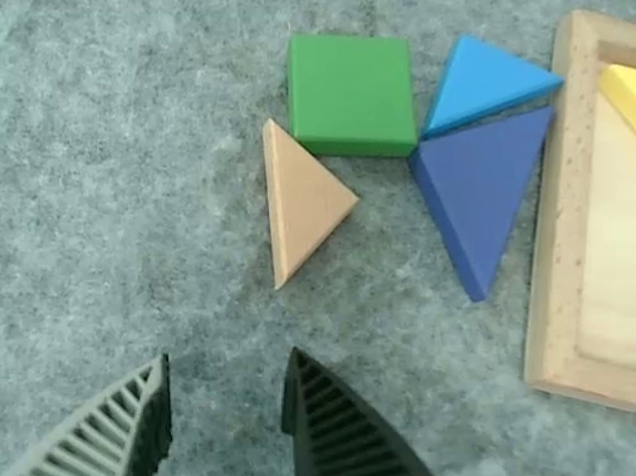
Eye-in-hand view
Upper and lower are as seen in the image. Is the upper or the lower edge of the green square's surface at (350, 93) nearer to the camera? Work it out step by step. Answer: Normal (right, down, forward): [0.21, -0.35, -0.91]
Result: the lower edge
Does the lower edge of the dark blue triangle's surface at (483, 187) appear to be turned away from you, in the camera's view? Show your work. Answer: Normal (right, down, forward): [0.22, -0.34, -0.91]
Result: no
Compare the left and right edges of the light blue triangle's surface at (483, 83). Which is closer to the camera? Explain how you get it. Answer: Normal (right, down, forward): [0.23, -0.31, -0.92]
Result: the left edge
